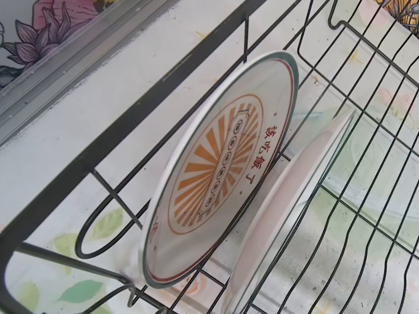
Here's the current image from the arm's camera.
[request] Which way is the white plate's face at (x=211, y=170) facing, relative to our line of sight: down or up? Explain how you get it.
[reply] Normal (right, down, forward): (0.79, 0.47, -0.40)
Result: down
